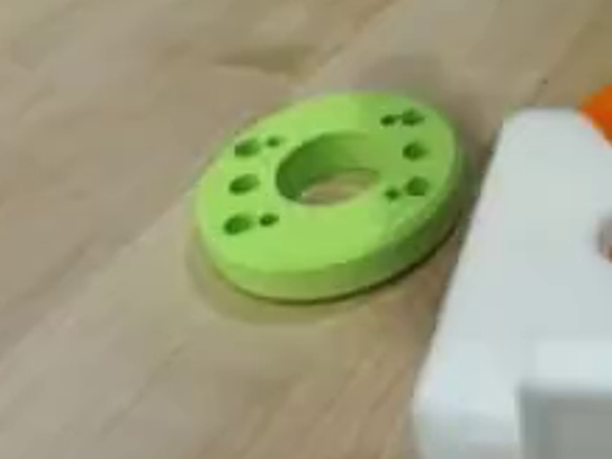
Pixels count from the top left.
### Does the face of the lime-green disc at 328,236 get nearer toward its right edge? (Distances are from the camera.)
Yes

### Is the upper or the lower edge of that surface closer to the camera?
Lower

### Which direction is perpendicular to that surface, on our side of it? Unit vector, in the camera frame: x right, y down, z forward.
x=-0.23, y=-0.68, z=-0.70

